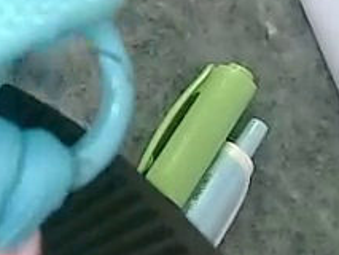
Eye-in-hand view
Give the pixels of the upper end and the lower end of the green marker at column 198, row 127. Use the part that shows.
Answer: column 237, row 64 and column 158, row 190
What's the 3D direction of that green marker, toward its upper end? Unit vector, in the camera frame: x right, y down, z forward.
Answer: [0.53, -0.82, 0.22]
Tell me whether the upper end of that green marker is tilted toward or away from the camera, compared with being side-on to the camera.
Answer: away
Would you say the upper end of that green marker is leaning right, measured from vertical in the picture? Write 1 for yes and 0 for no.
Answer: 1
